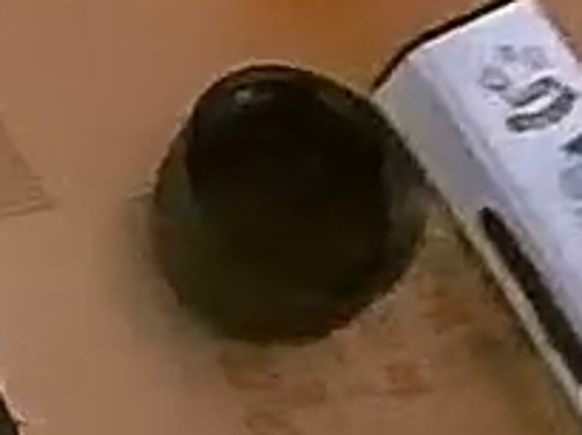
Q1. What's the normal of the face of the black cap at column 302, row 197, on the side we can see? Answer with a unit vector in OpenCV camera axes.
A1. (0.40, -0.41, -0.82)

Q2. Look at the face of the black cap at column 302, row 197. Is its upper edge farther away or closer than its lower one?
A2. Farther away.

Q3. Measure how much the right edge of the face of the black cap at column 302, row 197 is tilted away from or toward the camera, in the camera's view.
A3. Away from the camera by 26 deg.

